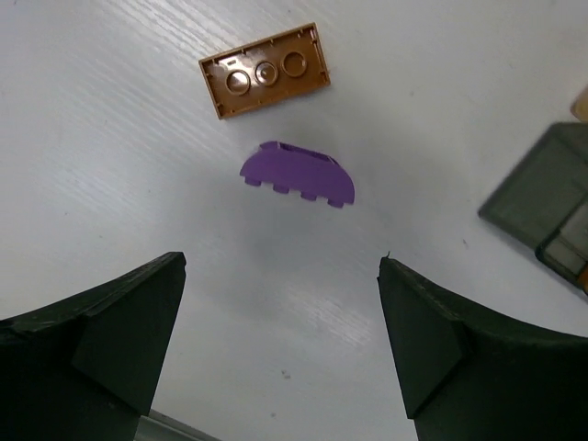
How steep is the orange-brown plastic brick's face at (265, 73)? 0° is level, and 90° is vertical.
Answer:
3 degrees.
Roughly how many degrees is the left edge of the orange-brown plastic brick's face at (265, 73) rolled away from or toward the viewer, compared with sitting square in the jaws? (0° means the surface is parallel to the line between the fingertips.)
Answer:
Toward by 4 degrees.
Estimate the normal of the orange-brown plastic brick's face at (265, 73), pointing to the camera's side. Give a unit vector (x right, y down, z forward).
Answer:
(0.06, 0.36, -0.93)
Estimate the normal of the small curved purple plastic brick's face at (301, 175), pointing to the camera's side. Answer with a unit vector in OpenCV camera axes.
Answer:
(0.04, 0.28, -0.96)
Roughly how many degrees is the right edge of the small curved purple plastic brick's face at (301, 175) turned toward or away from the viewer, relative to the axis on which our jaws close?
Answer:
Away by 3 degrees.
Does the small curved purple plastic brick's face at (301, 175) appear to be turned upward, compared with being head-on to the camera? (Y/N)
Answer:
N
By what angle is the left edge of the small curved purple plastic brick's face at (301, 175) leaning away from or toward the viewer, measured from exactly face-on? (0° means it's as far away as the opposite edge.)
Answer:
Toward by 4 degrees.
